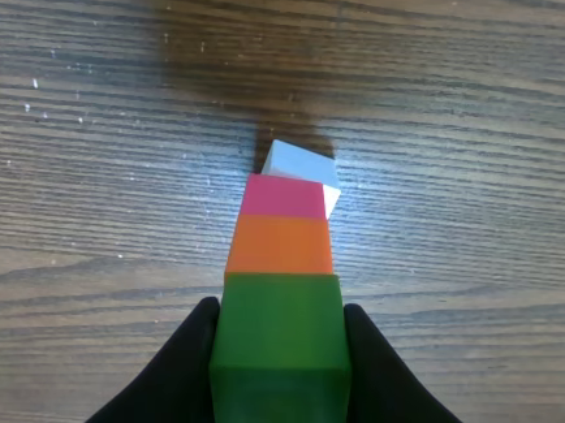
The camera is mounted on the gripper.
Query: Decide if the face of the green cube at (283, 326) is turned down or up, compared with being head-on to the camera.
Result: Up
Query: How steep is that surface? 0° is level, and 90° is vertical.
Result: 81°
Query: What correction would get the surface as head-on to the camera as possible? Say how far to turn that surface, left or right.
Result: Turn it left by 2°
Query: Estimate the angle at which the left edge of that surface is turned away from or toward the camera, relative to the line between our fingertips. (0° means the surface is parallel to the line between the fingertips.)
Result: 0°
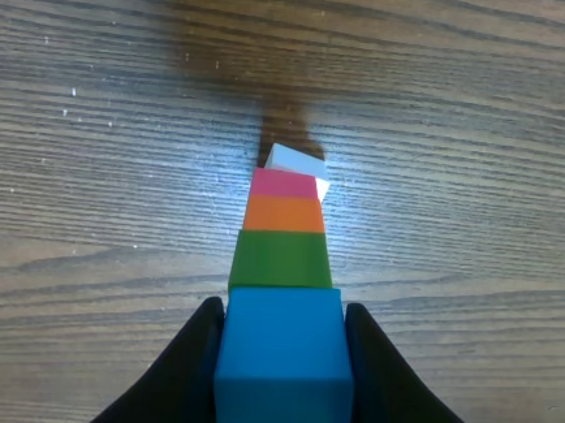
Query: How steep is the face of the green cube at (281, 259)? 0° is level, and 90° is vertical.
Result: 90°
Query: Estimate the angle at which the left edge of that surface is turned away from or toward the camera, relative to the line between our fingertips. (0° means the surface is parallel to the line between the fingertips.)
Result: Toward the camera by 2°
